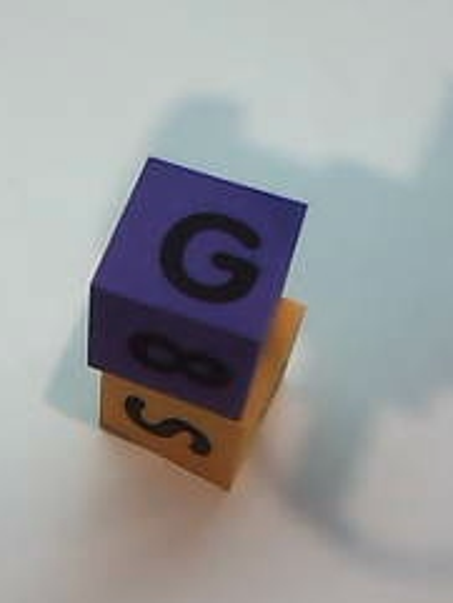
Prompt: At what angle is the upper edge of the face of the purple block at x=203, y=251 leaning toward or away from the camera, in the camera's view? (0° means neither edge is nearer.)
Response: 32° away

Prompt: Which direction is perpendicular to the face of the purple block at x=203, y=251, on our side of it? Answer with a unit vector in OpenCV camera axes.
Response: [0.13, -0.49, -0.86]

